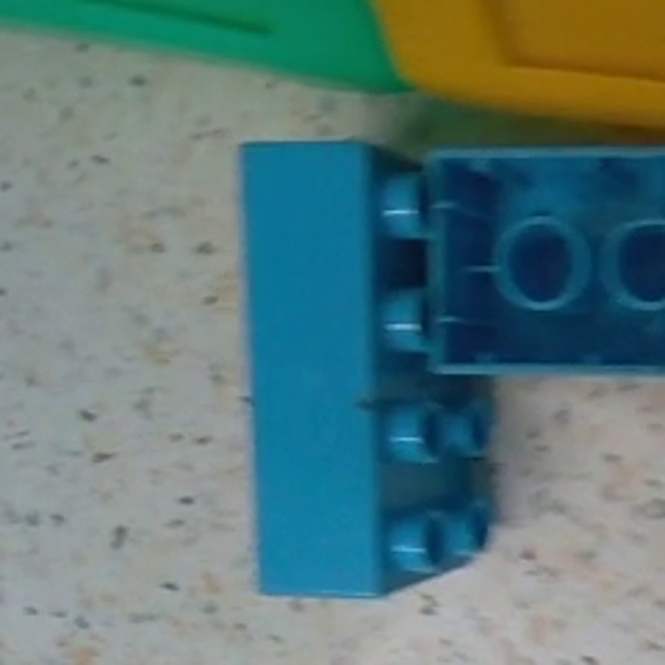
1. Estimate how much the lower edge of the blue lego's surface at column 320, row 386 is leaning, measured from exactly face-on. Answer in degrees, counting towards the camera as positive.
0
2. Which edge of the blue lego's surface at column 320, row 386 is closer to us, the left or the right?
the right edge
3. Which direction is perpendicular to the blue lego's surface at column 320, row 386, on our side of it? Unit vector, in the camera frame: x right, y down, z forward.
x=-0.50, y=-0.04, z=-0.86
